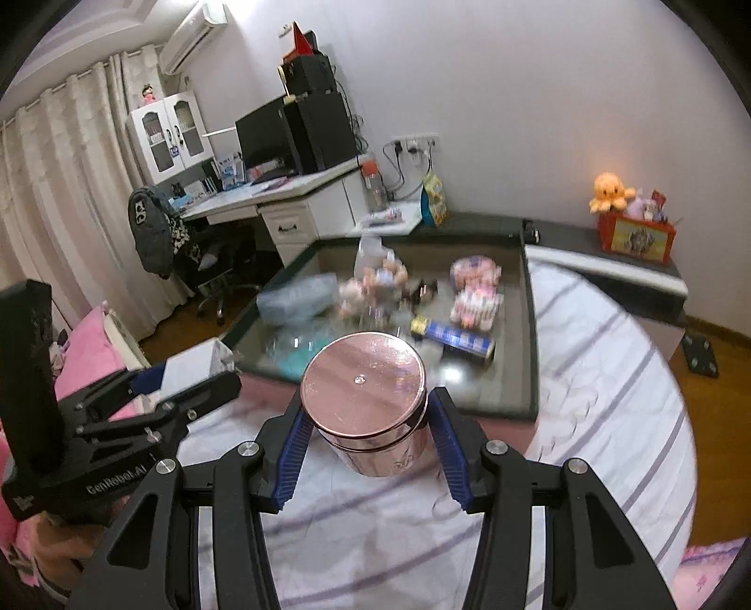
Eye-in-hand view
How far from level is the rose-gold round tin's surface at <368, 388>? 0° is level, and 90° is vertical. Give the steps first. Normal (right, down, forward): [-0.18, -0.65, -0.73]
Up: [-0.21, -0.77, -0.60]
Result: 11°
